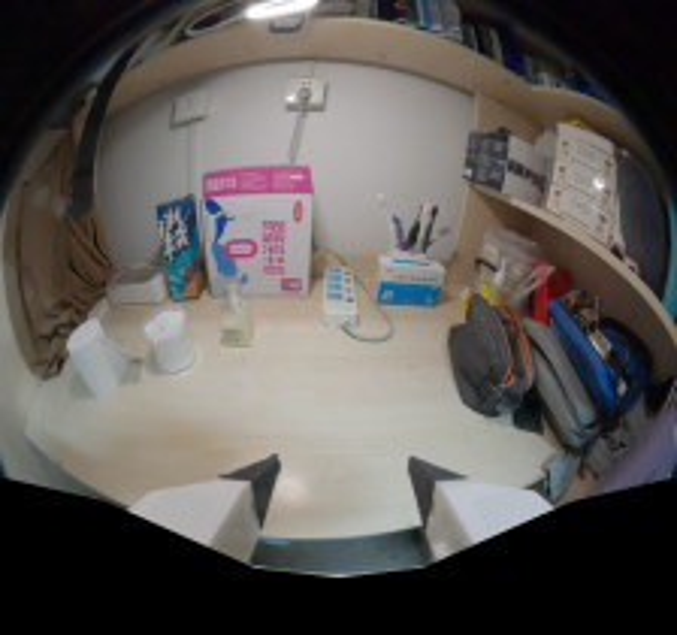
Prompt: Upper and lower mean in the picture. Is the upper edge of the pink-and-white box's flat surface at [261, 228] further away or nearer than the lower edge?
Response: nearer

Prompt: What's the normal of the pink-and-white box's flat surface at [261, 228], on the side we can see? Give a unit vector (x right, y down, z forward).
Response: (0.09, 0.57, -0.82)

